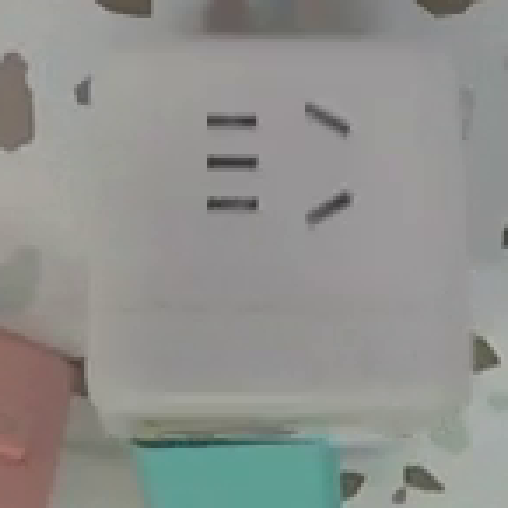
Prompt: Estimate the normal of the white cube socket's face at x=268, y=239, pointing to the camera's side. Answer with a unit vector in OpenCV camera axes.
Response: (-0.03, -0.02, -1.00)

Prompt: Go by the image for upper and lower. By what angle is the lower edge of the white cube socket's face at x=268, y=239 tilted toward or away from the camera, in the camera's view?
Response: Toward the camera by 2 degrees.

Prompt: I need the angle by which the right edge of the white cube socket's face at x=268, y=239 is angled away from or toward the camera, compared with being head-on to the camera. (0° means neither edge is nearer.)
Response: Toward the camera by 1 degree.

